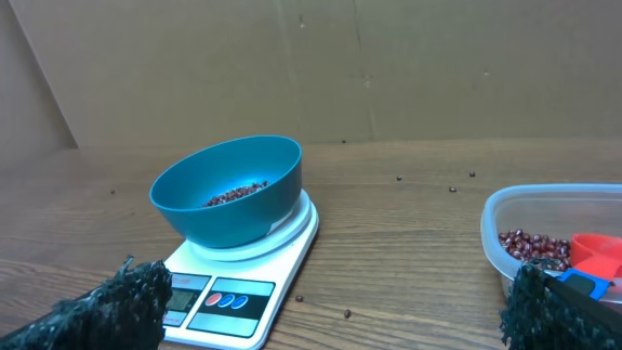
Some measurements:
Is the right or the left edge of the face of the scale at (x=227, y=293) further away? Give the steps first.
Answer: Normal (right, down, forward): (-0.23, -0.81, -0.54)
Result: left
